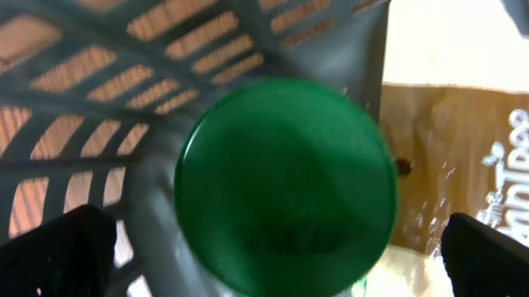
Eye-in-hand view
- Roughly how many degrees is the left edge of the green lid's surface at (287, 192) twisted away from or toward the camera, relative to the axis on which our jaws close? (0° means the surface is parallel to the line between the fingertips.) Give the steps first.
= Normal (right, down, forward): [-0.16, 0.06, -0.99]
Line between the fingertips: [1.00, 0.01, -0.03]
Result: 8° away
